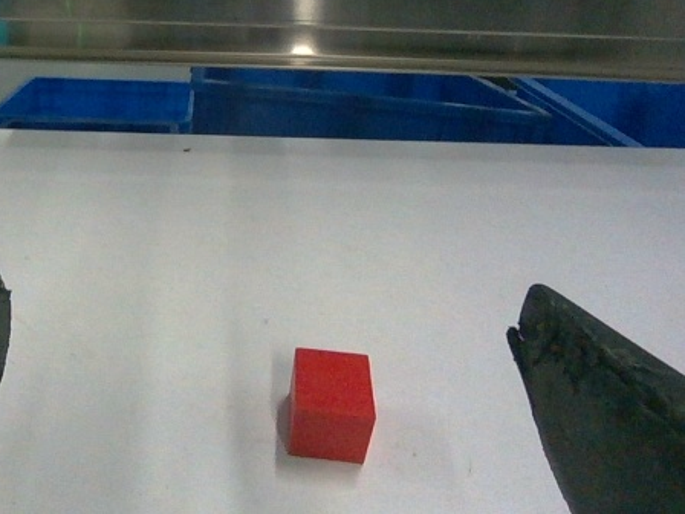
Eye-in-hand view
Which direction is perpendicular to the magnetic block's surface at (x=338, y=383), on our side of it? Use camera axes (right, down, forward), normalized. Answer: x=0.09, y=-0.73, z=-0.68
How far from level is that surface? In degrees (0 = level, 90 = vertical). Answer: 5°.
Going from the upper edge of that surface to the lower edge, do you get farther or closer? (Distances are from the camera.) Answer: Closer.
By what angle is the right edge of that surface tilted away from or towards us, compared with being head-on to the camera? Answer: Away from us by 7°.
